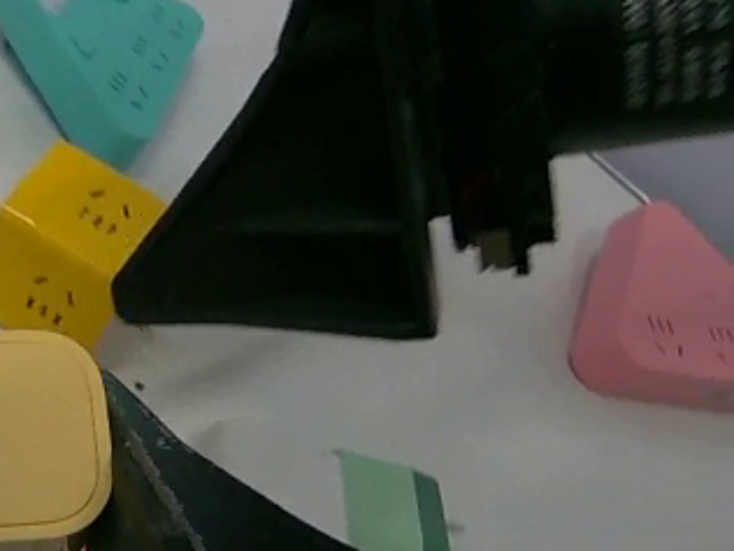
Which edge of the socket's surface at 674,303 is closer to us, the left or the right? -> The left edge.
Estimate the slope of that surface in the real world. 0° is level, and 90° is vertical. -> 9°.
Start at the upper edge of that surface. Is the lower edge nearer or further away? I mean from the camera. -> Nearer.
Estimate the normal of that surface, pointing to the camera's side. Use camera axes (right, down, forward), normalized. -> (0.56, -0.51, -0.65)
